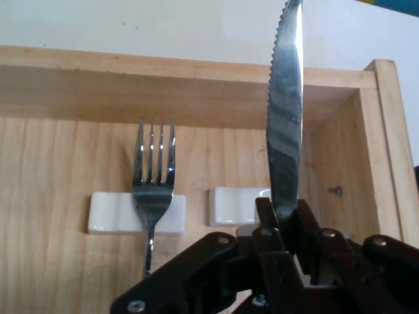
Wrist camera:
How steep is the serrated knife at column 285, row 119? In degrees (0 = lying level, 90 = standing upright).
35°

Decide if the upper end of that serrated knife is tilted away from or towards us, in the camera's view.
Towards

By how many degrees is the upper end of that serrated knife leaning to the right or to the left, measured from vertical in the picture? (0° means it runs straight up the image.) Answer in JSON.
{"direction": "right", "degrees": 1}

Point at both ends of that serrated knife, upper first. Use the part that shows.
column 288, row 0 and column 283, row 231

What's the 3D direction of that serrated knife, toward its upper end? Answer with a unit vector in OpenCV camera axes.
(-0.03, -0.97, -0.25)

